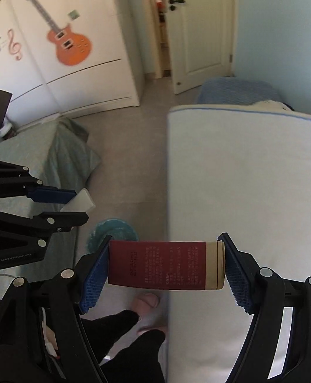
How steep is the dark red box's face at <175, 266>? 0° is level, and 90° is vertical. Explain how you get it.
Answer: Normal (right, down, forward): [-0.17, -0.32, -0.93]
Up: [-0.15, -0.47, -0.87]
Result: 10 degrees
